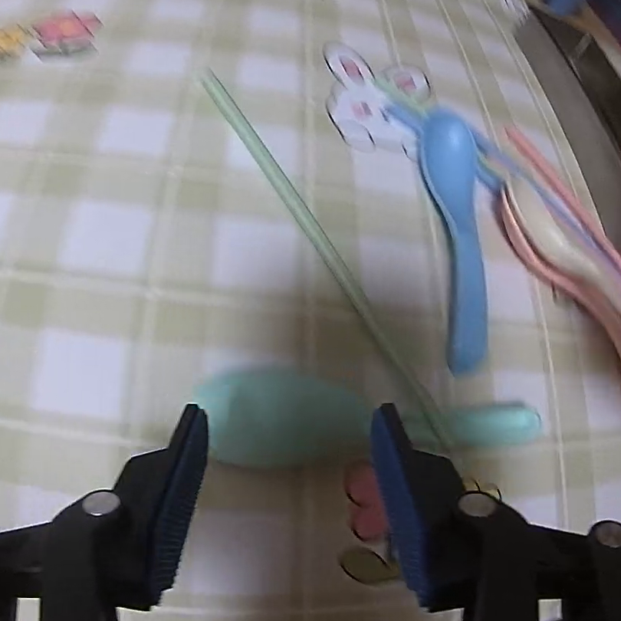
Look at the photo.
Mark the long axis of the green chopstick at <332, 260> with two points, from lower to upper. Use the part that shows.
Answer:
<453, 452> and <204, 72>
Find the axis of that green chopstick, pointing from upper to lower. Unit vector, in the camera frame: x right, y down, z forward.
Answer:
(0.51, 0.83, -0.21)
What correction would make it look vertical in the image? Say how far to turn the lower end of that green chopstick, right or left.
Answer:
turn it left by 33°
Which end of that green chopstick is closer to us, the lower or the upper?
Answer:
lower
